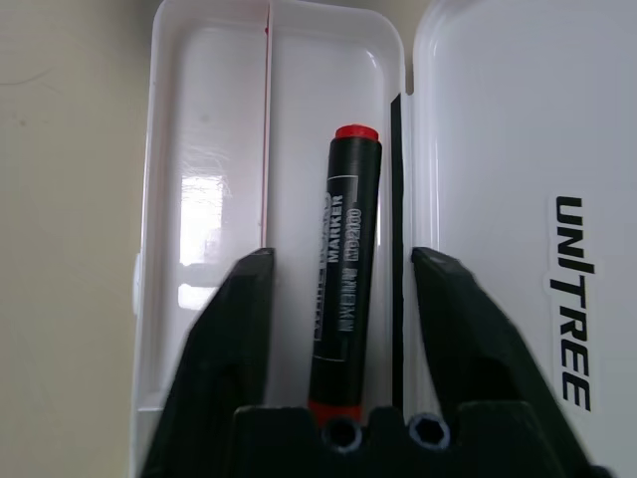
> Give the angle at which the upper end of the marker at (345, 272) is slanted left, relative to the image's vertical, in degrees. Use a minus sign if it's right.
-5
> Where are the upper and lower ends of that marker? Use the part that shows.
(357, 124) and (331, 427)
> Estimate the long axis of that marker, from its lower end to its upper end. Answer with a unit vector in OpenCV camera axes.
[0.09, -0.99, 0.11]
